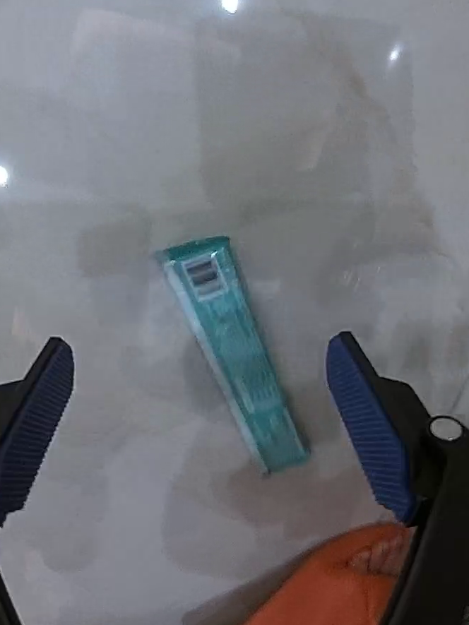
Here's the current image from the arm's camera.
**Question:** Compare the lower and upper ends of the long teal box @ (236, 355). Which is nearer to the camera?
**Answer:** upper

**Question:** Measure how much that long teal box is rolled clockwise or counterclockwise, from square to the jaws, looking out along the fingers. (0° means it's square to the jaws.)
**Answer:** 22° CCW

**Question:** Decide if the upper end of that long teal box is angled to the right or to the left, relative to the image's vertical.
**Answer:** left

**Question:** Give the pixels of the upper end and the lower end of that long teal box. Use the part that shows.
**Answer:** (186, 240) and (287, 469)

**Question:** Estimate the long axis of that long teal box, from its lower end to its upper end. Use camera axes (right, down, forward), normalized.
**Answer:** [-0.34, -0.81, -0.48]

